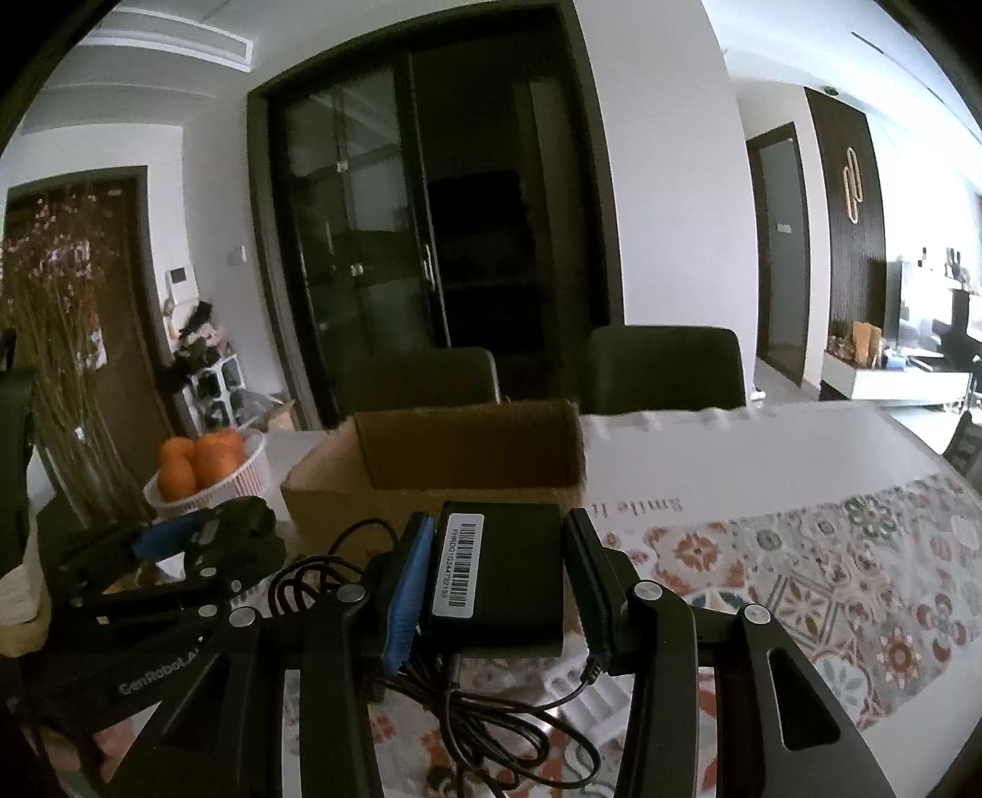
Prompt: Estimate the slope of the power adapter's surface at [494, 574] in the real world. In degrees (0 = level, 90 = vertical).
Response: 12 degrees

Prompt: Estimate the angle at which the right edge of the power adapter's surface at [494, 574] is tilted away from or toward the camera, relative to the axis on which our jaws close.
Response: 3 degrees toward

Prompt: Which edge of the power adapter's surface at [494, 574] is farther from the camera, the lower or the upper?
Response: Upper

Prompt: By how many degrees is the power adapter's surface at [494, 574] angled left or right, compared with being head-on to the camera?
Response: 4 degrees left

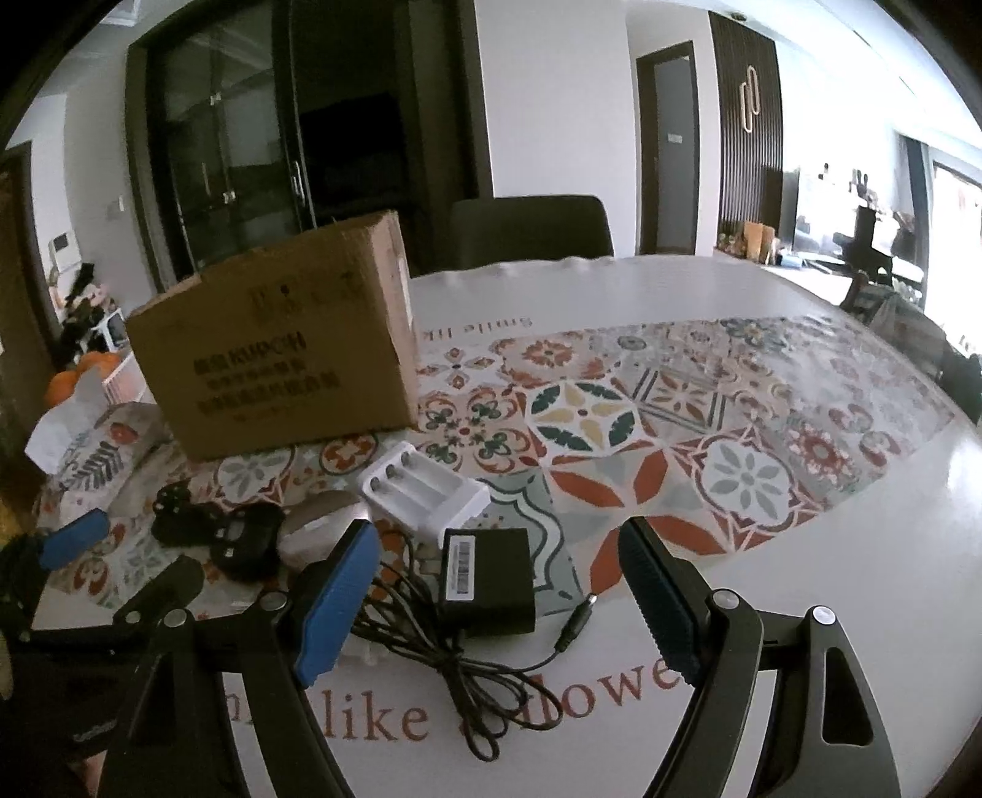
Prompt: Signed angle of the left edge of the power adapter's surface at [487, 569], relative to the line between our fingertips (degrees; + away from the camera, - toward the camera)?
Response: -1

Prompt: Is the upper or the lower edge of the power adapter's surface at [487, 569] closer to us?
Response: Lower

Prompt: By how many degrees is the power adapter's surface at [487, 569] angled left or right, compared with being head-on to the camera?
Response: 0 degrees

